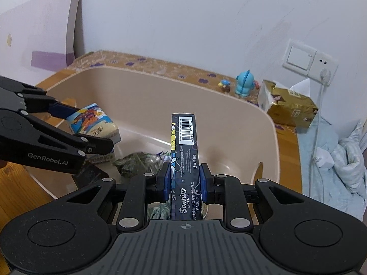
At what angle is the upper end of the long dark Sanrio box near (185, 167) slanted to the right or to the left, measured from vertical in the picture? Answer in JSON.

{"direction": "none", "degrees": 0}

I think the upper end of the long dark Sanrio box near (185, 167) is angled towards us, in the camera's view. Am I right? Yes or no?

No.

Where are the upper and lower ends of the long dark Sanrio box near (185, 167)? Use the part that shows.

(184, 113) and (185, 220)

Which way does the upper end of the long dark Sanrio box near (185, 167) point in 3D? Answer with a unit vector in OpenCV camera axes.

(0.00, -0.80, 0.60)

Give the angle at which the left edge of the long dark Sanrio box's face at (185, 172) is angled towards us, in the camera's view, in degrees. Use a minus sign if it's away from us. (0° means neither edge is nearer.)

3

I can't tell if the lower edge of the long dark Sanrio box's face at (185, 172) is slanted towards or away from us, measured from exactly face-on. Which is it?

Towards.

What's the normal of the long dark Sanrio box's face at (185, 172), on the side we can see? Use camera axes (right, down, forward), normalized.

(0.04, -0.60, -0.80)

